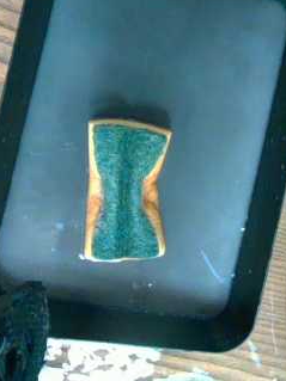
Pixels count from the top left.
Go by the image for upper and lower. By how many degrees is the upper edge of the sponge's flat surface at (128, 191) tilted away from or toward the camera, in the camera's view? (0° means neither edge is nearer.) Toward by 8 deg
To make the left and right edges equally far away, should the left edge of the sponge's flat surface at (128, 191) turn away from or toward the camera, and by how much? Turn it away from the camera by 5 deg
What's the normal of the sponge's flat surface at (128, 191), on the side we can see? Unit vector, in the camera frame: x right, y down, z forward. [0.13, 0.13, -0.98]
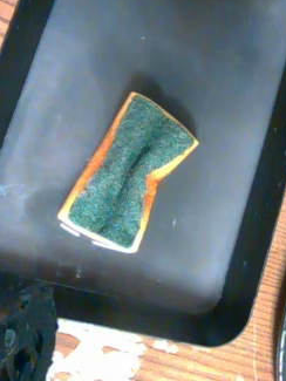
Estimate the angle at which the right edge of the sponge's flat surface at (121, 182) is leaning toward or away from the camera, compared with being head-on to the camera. Away by 1 deg
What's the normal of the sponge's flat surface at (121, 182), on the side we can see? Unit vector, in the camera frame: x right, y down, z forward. [0.07, 0.03, -1.00]
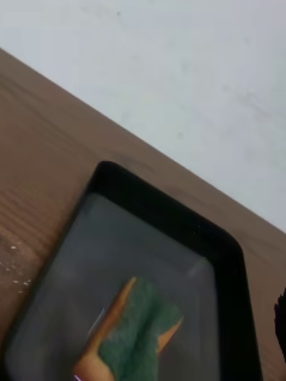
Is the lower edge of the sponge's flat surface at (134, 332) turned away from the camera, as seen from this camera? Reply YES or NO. NO
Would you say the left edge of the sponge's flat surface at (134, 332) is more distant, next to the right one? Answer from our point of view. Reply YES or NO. NO
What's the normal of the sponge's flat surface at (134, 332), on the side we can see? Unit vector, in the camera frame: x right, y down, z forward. [0.49, -0.70, -0.52]
